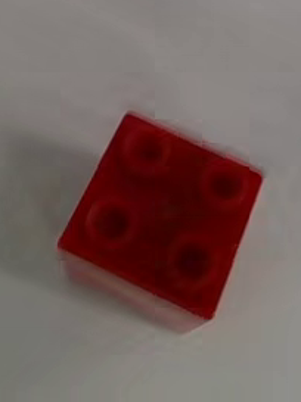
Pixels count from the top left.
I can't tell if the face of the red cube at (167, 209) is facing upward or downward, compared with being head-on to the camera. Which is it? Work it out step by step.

Normal (right, down, forward): (-0.03, -0.21, -0.98)
Result: up

